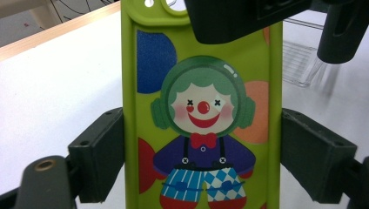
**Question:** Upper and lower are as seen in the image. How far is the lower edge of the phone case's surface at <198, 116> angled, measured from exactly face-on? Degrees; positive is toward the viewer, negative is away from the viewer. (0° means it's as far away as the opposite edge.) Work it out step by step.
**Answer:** Normal (right, down, forward): [-0.01, 0.07, -1.00]
Result: -7

